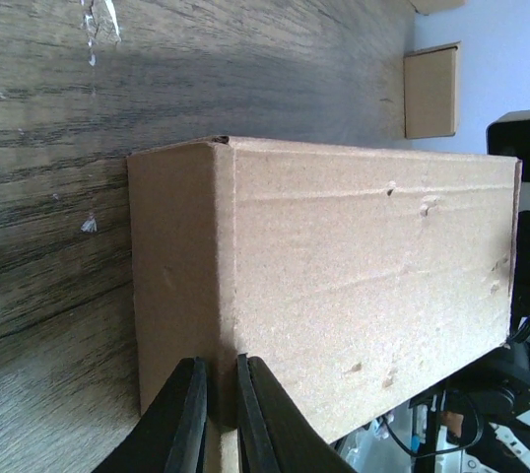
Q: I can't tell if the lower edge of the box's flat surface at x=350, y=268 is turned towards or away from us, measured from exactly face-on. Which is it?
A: Away
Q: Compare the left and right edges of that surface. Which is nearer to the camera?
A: Left
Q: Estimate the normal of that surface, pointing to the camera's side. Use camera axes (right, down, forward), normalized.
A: (0.69, 0.11, -0.72)
